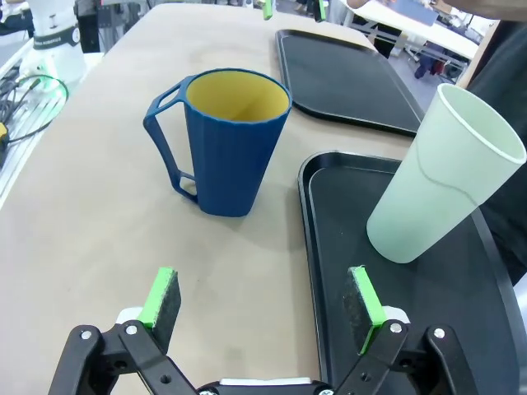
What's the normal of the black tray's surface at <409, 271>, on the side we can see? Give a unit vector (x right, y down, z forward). [0.16, -0.62, -0.77]
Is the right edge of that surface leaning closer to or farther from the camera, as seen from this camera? Farther
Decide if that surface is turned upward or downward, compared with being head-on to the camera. Up
